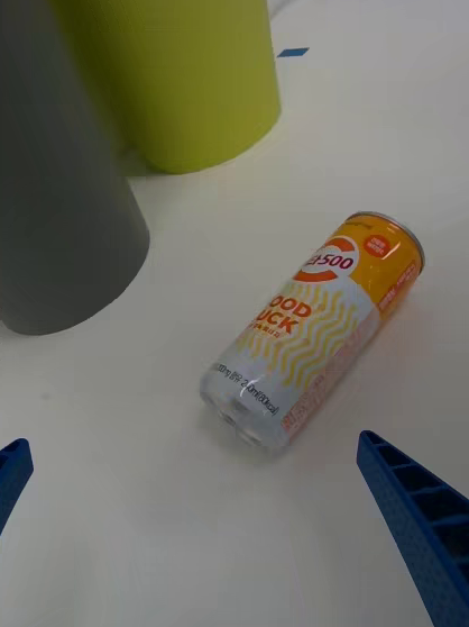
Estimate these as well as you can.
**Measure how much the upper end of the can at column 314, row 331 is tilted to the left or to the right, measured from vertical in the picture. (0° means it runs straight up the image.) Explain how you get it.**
Ends: upper column 400, row 223; lower column 234, row 430
Result: right by 39°

